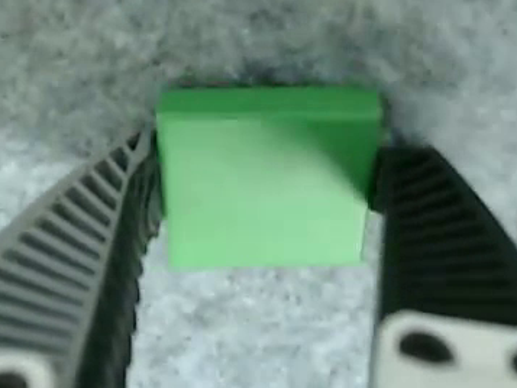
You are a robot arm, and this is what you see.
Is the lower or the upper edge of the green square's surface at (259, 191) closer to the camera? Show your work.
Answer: Normal (right, down, forward): x=0.08, y=0.67, z=-0.74
Result: Upper.
